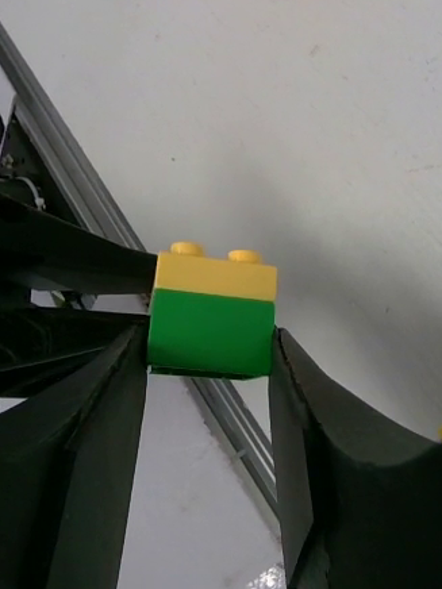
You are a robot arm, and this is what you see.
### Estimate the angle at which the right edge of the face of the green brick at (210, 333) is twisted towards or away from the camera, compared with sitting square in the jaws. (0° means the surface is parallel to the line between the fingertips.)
Away by 8°.

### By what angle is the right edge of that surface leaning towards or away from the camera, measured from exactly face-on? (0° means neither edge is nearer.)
Away by 6°.

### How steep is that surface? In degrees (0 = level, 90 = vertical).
58°.

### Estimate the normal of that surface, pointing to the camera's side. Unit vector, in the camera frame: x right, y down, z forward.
[0.13, -0.18, -0.98]

